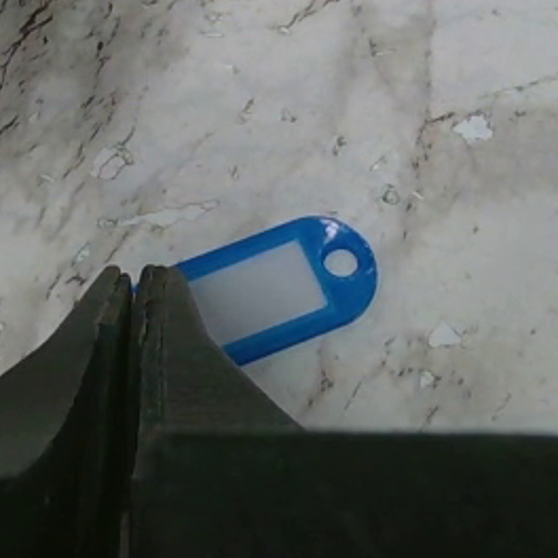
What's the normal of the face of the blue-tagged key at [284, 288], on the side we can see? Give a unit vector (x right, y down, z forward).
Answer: [-0.01, -0.38, -0.93]
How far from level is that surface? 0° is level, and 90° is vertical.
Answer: 1°
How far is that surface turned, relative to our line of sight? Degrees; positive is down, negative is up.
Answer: -22
